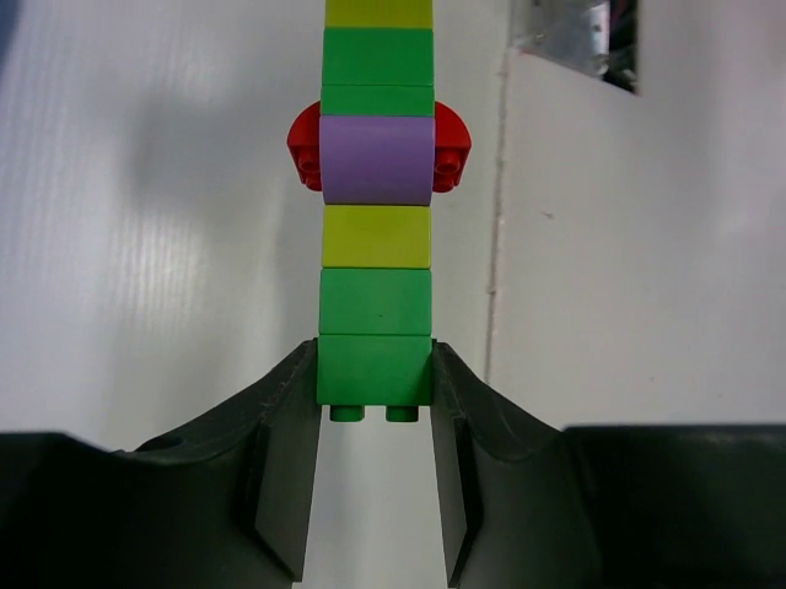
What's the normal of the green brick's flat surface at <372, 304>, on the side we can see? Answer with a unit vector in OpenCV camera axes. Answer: (0.03, -0.18, -0.98)
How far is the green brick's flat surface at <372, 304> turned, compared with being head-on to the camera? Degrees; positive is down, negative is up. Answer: -9
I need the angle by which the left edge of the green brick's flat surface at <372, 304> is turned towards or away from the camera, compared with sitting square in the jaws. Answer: 2 degrees towards.
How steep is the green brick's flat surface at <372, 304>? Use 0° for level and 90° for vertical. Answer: 20 degrees.
